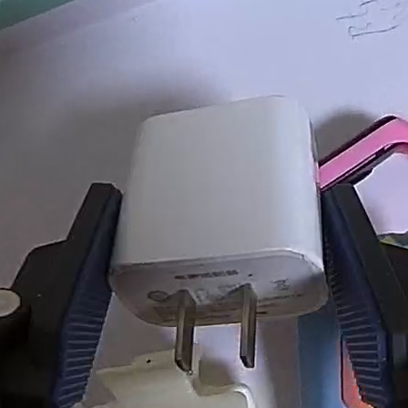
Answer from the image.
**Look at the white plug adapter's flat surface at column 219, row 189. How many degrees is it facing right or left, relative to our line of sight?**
9 degrees left

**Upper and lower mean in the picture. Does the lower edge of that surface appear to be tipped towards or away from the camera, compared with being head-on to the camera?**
towards

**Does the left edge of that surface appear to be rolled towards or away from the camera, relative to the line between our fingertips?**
away

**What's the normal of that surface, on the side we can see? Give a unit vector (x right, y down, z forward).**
[-0.16, -0.52, -0.84]

